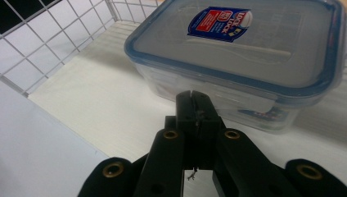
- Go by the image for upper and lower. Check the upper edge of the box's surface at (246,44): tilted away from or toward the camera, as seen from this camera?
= Away
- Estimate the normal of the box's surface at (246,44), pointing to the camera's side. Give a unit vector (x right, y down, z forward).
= [-0.19, -0.59, -0.79]
